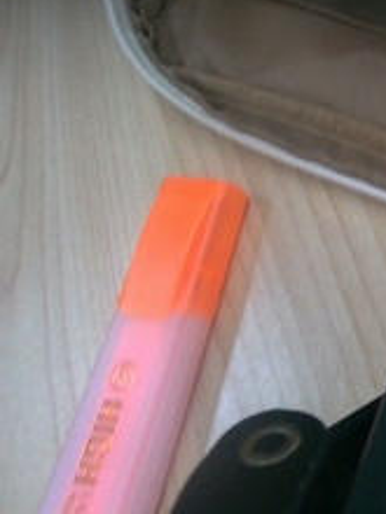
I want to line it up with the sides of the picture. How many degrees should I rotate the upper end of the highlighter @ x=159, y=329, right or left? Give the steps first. Ends: upper x=202, y=175; lower x=106, y=513
Result: Turn it left by 16 degrees.
